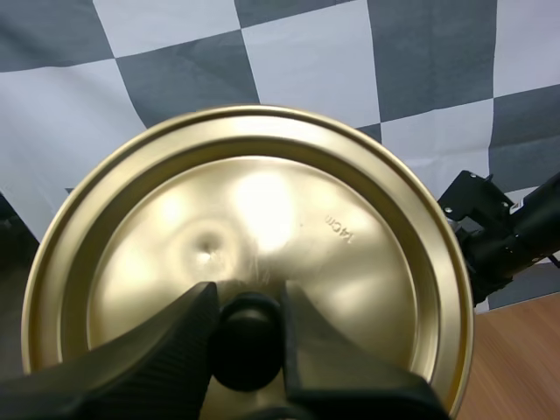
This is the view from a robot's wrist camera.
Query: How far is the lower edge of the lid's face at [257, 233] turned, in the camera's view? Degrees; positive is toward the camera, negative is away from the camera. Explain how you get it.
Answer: Normal (right, down, forward): x=0.01, y=-0.08, z=-1.00
Result: 1
